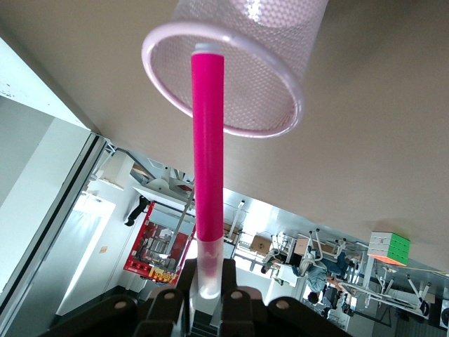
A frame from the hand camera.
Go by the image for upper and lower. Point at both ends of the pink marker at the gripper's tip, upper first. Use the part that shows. 205,43 and 212,298
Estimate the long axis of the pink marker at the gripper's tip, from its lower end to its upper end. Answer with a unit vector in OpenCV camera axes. (-0.01, -0.93, -0.37)
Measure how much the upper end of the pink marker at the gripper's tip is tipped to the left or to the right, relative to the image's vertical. 2 degrees to the left
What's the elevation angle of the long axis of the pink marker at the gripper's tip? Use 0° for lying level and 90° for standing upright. 47 degrees
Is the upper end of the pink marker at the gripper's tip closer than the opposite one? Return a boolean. true
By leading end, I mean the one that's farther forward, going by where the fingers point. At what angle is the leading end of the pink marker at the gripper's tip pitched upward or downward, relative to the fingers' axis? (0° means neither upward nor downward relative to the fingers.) 73 degrees downward
